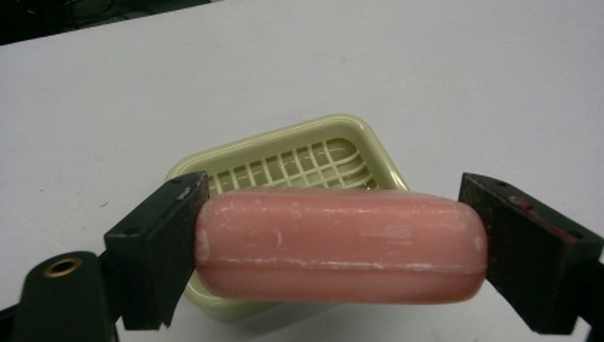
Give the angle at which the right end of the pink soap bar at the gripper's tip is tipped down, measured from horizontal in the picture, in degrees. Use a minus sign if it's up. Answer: 2
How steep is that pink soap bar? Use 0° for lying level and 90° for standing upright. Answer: 1°
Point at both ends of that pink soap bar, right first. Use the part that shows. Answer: (488, 256) and (194, 244)
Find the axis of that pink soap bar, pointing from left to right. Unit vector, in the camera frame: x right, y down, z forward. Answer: x=1.00, y=0.03, z=-0.03
